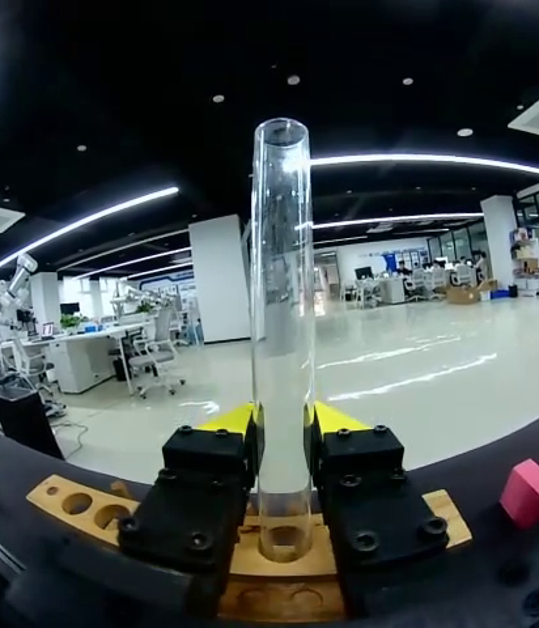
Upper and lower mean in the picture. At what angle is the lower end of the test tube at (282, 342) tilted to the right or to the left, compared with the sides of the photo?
0 degrees
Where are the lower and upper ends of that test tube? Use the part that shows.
(285, 561) and (283, 119)
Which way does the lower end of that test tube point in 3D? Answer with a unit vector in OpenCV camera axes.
x=0.00, y=1.00, z=-0.04
